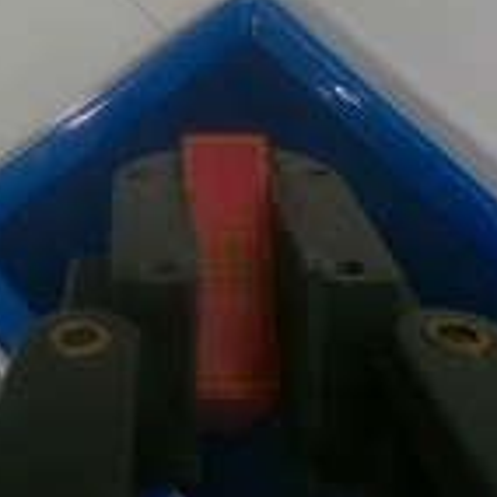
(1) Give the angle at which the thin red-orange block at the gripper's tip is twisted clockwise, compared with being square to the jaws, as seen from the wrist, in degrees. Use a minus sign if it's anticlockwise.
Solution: -2
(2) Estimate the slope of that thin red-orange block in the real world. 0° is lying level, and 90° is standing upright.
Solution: 0 degrees
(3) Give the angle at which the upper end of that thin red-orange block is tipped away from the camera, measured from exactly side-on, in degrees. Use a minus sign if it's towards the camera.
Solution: 18
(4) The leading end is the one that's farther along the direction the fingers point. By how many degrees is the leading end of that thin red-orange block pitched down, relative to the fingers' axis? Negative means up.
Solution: -48
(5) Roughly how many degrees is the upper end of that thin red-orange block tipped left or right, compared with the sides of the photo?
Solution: 4 degrees left
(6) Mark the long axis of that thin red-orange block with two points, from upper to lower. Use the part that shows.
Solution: (225, 132) and (247, 428)
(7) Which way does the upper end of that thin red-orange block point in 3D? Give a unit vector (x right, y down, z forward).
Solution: x=-0.07, y=-0.94, z=0.33
